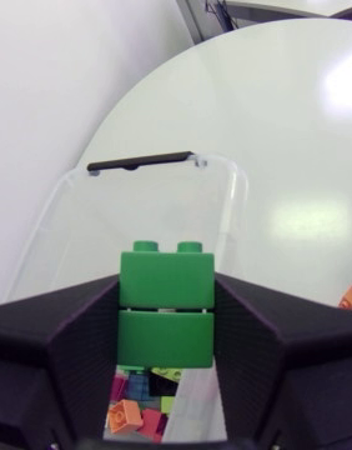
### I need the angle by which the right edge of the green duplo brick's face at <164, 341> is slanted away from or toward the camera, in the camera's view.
Toward by 2 degrees.

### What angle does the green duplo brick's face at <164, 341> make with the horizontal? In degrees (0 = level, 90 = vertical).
33 degrees.

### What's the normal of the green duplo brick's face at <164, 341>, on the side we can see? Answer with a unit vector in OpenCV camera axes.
x=0.00, y=-0.14, z=-0.99

